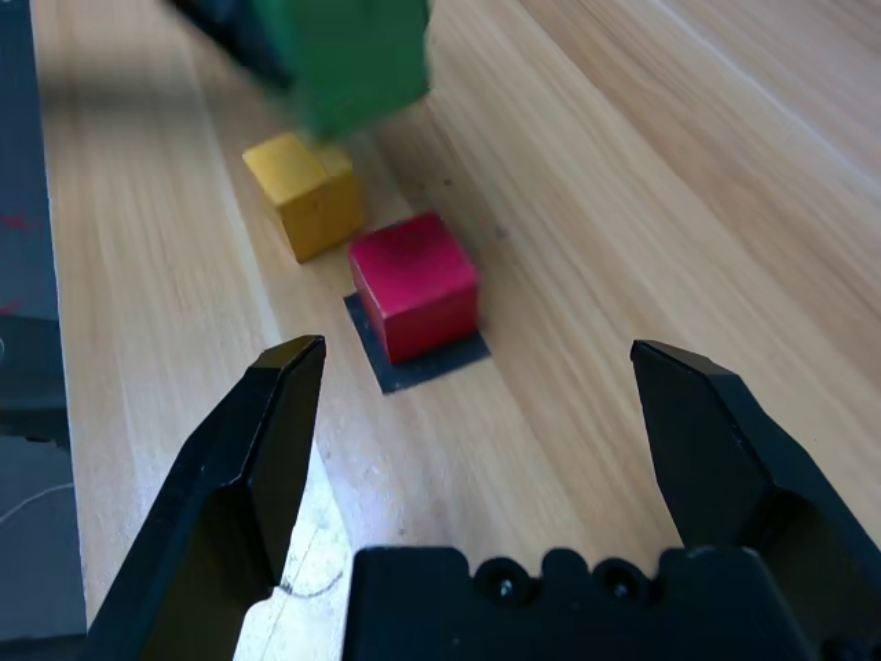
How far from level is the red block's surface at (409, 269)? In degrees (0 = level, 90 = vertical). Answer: 2 deg
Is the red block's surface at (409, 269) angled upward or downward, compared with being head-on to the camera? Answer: Up
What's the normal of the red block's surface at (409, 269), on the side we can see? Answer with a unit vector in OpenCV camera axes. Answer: (-0.01, -0.49, -0.87)
